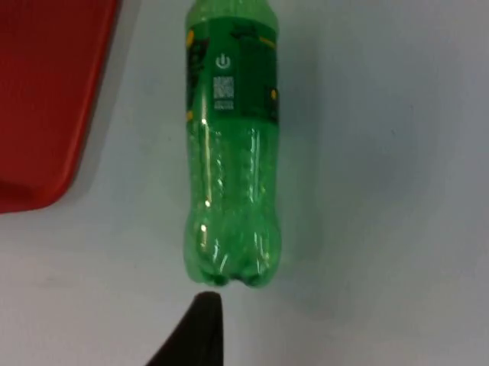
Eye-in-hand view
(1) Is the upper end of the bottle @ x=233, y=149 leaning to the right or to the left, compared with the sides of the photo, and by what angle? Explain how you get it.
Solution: Ends: upper x=236, y=0; lower x=231, y=287
Result: Right by 1 degree.
